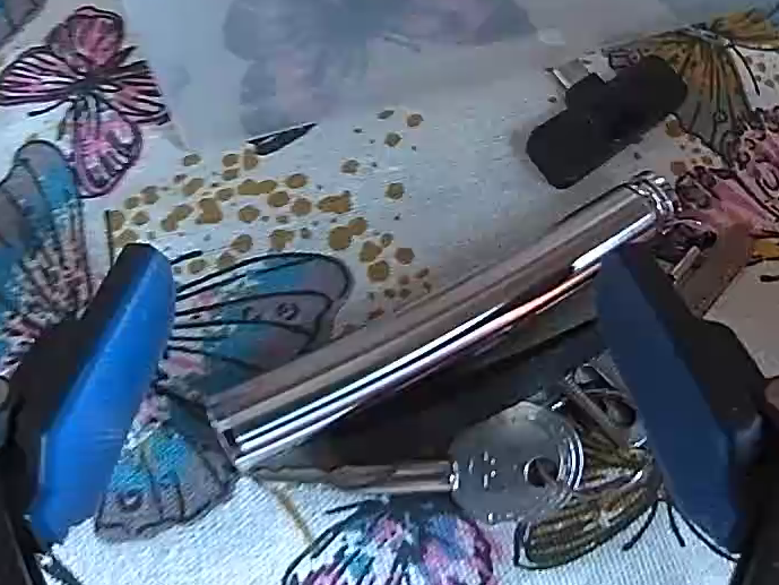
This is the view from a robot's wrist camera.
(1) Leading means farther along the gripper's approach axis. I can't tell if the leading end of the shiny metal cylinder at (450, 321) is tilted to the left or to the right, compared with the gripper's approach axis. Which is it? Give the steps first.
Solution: Ends: right (671, 185); left (218, 436)
Axis, left to right (right, down, forward): (0.87, -0.46, 0.19)
Fingers: (-0.02, -0.55, 0.84)
Result: To the right.
